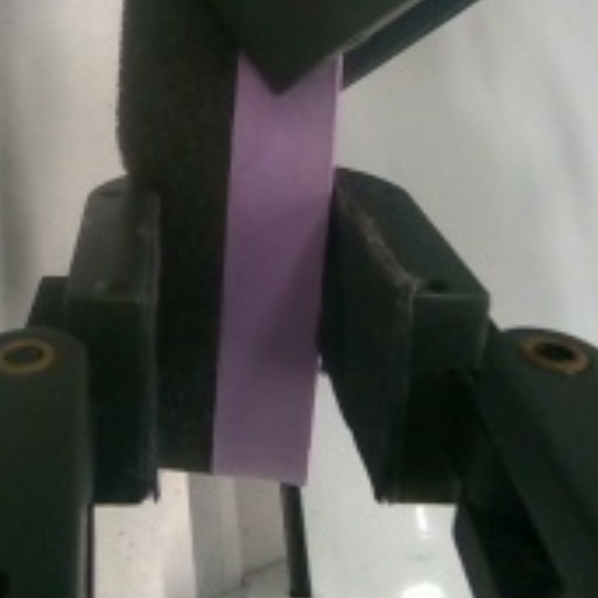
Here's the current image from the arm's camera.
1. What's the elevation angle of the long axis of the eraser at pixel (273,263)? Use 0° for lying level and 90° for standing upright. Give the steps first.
Ends: lower (262,480); upper (283,55)
Axis, upper to lower (right, down, forward): (-0.06, 0.96, 0.27)
Up: (0.88, -0.13, -0.45)
Result: 18 degrees
